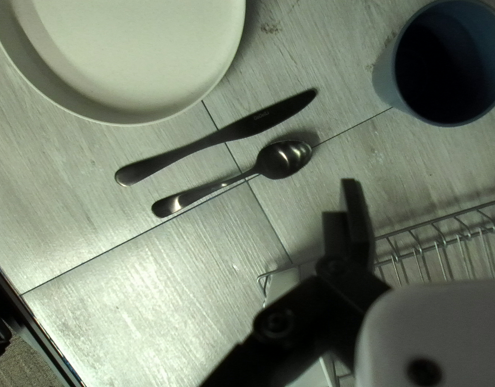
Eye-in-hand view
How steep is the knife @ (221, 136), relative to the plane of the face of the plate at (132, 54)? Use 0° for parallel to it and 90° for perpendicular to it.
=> 1 degree
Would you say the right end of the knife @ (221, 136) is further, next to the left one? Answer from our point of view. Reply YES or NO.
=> NO
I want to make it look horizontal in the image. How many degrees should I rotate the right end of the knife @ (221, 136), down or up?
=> turn it down by 22 degrees
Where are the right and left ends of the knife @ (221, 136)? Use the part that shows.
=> (318, 96) and (115, 180)
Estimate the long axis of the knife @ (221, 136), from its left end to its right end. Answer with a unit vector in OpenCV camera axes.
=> x=0.90, y=-0.36, z=-0.22
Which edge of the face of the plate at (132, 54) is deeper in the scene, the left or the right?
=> left
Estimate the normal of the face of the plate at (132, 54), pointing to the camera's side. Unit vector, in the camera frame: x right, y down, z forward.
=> x=-0.14, y=0.21, z=-0.97
